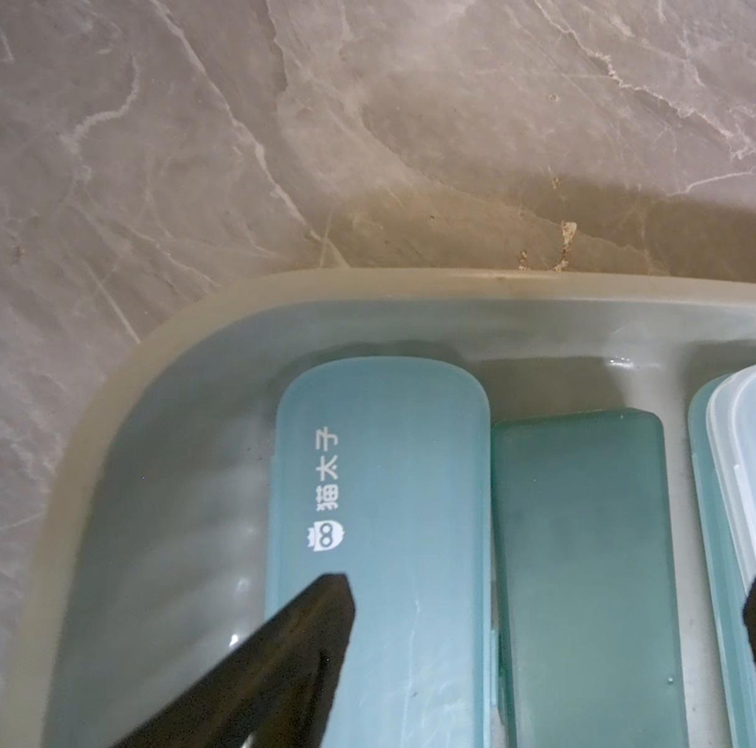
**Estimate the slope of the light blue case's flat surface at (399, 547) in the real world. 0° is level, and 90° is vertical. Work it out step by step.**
Normal (right, down, forward): x=-0.12, y=-0.05, z=-0.99
Up: x=-0.13, y=-0.07, z=-0.99
Result: 2°

